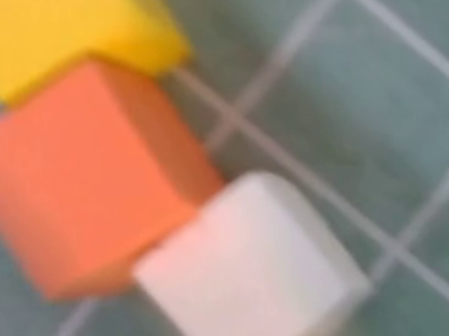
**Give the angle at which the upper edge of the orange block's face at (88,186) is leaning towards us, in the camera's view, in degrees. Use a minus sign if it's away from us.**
0

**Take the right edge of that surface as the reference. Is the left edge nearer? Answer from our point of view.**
no

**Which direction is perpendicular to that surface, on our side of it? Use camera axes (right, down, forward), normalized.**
x=-0.28, y=-0.02, z=-0.96

